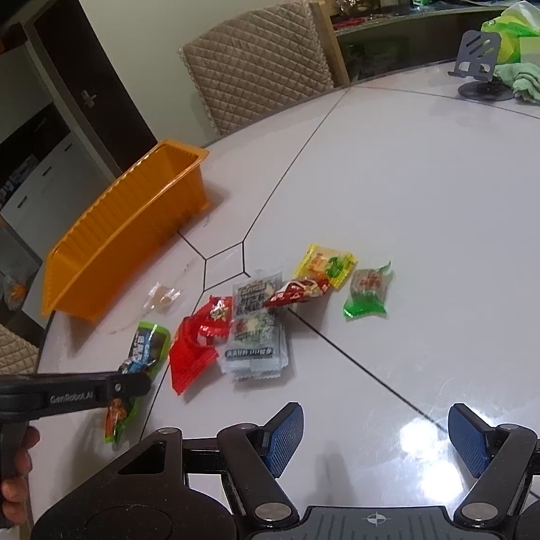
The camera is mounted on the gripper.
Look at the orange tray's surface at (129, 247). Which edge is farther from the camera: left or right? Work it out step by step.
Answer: Normal (right, down, forward): (0.64, 0.60, -0.48)
Result: right
